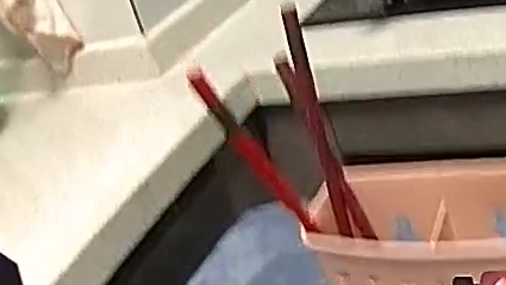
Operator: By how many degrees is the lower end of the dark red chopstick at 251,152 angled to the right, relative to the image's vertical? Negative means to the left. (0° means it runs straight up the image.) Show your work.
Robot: Ends: lower 317,232; upper 188,71
Result: 39
